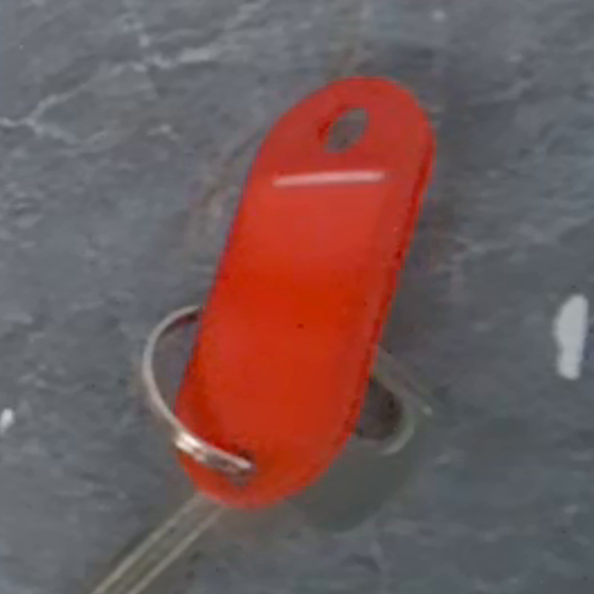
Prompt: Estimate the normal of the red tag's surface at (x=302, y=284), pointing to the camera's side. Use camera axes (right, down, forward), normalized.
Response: (-0.43, -0.45, -0.78)

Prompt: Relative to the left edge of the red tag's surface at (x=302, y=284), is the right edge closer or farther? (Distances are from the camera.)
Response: Closer

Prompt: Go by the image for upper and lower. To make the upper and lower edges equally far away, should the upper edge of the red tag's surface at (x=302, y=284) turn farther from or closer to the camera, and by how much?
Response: Turn it 30° closer to the camera

